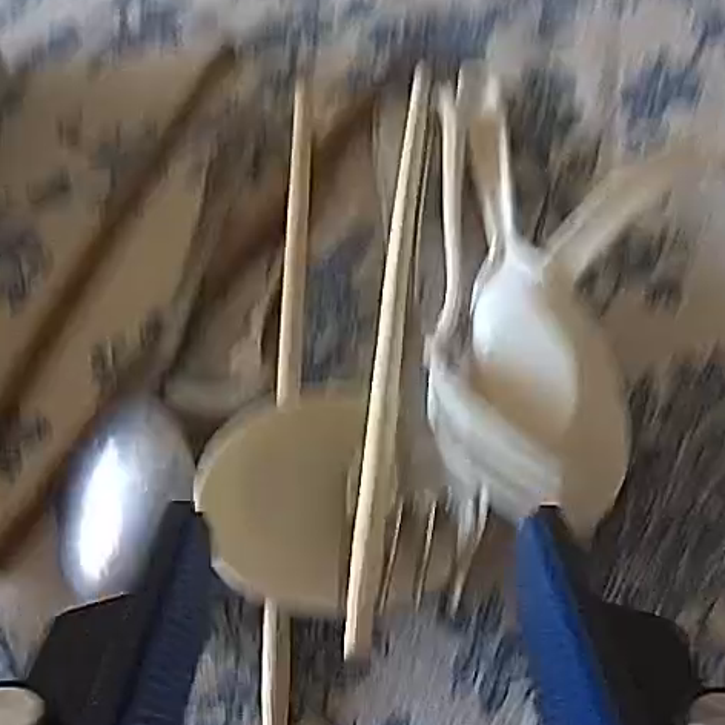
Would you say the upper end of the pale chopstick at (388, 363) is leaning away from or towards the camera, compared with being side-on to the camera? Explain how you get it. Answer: Ends: upper (422, 65); lower (352, 661)
Axis, lower to upper (right, down, forward): x=0.10, y=-0.71, z=0.70
Result: Away from the camera.
